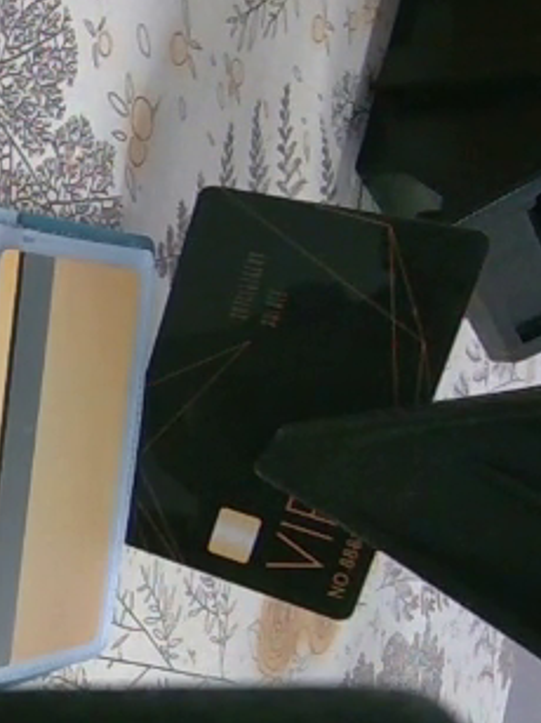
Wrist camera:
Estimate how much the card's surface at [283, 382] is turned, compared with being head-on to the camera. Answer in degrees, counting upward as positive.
-5

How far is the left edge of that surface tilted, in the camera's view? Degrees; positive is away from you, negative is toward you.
7

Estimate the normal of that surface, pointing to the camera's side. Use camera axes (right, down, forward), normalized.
[-0.12, 0.07, -0.99]

